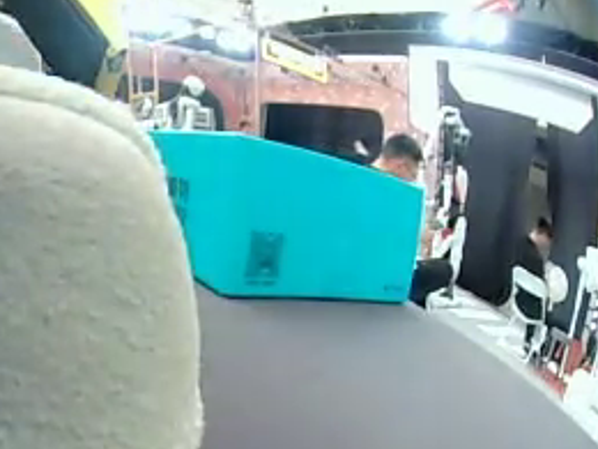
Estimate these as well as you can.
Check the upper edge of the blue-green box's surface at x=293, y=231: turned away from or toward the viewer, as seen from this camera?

toward the viewer

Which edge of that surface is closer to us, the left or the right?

the left edge

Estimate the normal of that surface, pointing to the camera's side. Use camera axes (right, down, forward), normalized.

[0.66, 0.19, -0.72]

